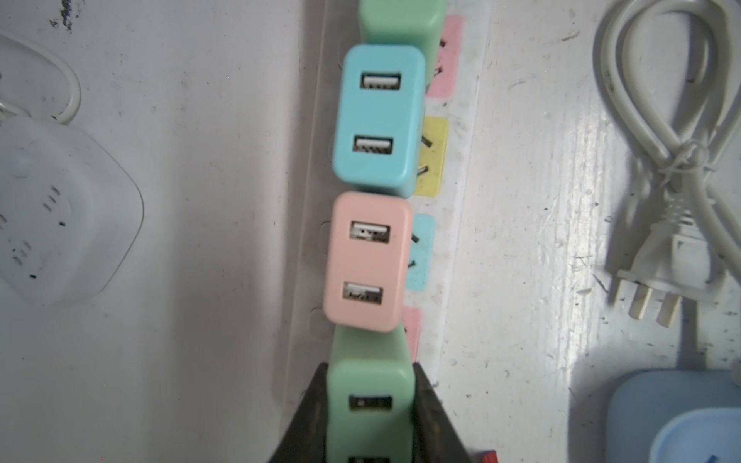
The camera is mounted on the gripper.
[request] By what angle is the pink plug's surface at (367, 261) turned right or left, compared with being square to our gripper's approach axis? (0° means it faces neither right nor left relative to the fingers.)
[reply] 10° left
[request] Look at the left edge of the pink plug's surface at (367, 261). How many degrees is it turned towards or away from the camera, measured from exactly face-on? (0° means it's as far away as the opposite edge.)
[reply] 9° away
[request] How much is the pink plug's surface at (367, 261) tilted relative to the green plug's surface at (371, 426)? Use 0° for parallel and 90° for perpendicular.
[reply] 8°
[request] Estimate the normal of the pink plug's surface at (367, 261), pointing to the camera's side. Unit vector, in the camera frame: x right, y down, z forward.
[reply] x=-0.14, y=0.06, z=-0.99
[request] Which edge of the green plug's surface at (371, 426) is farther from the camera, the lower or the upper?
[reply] Lower
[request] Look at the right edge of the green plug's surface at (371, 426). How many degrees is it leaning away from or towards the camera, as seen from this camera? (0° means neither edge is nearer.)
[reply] 1° towards
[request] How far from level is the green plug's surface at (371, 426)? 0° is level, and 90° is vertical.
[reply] 10°
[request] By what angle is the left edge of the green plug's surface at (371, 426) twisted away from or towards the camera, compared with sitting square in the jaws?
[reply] 2° away
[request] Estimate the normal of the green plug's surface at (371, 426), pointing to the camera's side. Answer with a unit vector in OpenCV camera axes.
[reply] x=-0.01, y=0.12, z=-0.99
